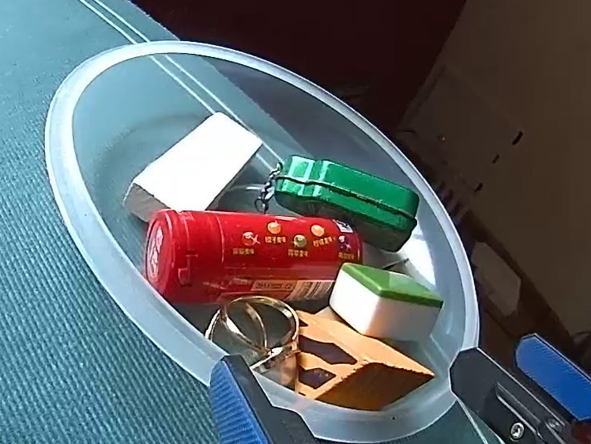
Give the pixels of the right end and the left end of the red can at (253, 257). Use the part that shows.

(362, 258) and (143, 256)

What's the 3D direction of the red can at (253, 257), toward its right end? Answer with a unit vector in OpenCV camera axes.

x=0.81, y=0.03, z=0.58

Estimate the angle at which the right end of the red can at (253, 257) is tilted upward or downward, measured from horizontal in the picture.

0°

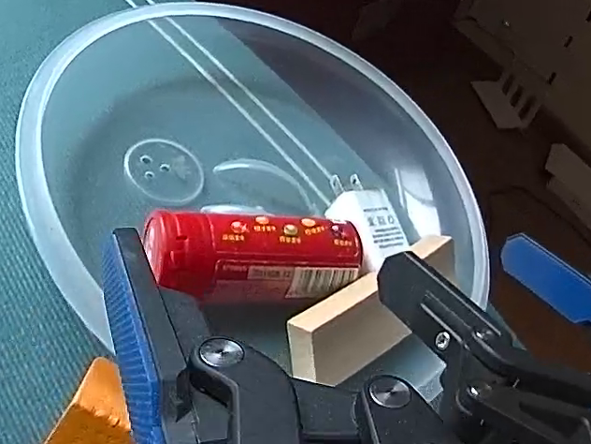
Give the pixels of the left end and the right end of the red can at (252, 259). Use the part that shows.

(142, 256) and (362, 257)

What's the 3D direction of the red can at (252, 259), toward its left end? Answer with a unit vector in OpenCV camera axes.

x=-0.84, y=-0.03, z=-0.53

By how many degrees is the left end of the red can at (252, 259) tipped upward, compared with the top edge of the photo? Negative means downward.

0

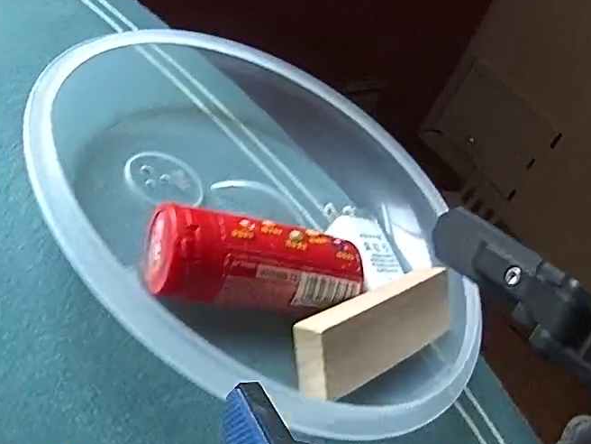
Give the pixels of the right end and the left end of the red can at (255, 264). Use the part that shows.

(363, 280) and (145, 247)

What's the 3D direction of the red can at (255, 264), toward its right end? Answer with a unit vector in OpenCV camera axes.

x=0.80, y=0.15, z=0.57

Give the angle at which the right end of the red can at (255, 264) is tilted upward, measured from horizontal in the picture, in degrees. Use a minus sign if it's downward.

-8

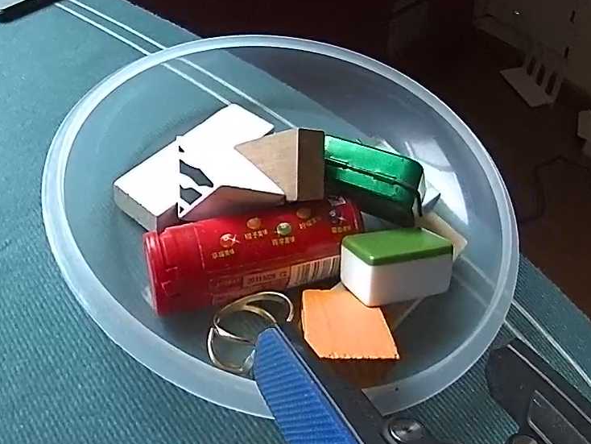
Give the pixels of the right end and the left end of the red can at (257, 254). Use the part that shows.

(363, 226) and (148, 278)

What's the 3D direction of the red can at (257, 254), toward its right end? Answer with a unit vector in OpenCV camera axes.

x=0.91, y=-0.21, z=0.35

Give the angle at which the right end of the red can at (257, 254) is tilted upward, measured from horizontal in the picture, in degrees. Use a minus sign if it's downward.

13

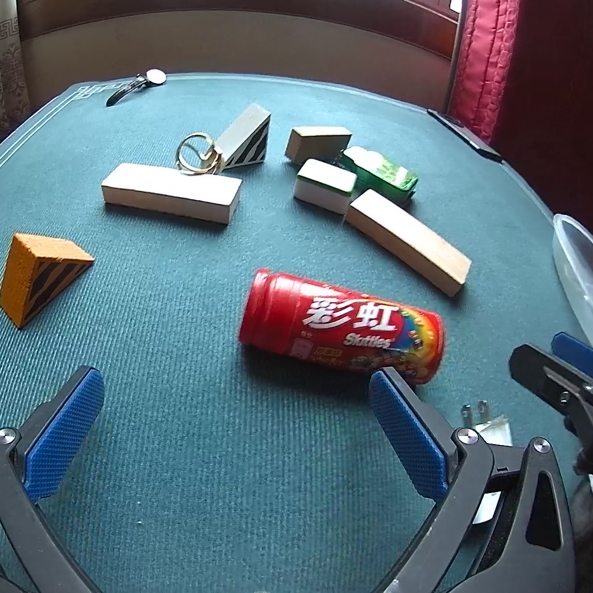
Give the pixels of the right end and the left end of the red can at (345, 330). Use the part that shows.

(443, 354) and (245, 304)

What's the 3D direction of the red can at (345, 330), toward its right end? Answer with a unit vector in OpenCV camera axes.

x=0.96, y=0.25, z=0.08

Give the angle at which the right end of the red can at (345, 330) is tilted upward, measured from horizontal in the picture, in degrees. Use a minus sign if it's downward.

-14

